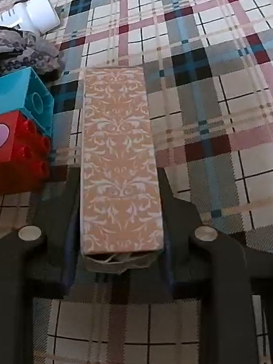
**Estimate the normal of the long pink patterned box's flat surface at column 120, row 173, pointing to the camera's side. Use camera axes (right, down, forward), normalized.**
x=0.03, y=-0.42, z=-0.91

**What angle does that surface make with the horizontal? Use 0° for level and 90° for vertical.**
20 degrees

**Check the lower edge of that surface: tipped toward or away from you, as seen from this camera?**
Toward

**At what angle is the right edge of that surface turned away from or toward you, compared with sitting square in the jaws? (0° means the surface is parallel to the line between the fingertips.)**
Toward by 2 degrees

